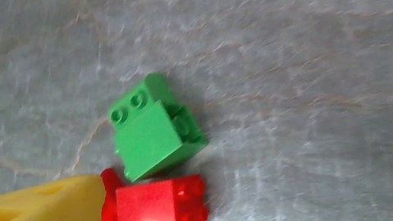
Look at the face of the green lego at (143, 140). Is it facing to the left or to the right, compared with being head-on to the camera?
Left.
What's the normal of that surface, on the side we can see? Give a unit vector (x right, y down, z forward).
(-0.48, -0.07, -0.87)
